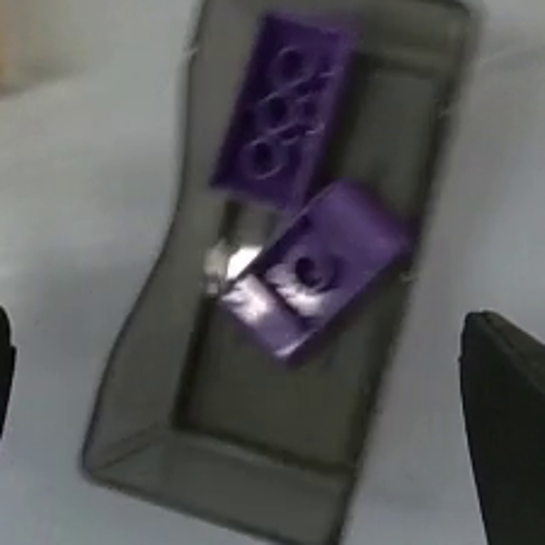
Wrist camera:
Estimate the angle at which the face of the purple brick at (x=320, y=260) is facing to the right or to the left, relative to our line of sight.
To the left by 9 degrees

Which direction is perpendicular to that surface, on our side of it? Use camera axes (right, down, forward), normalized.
x=-0.21, y=-0.02, z=-0.98

